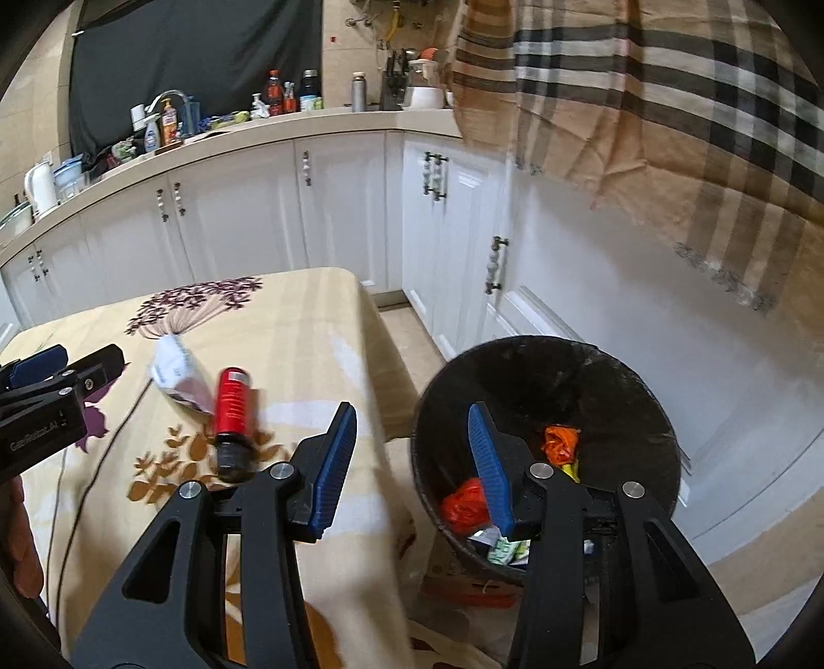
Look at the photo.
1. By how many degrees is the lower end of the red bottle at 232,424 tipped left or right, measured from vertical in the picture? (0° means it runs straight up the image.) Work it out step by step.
Ends: lower 235,482; upper 233,367
Result: right by 1°
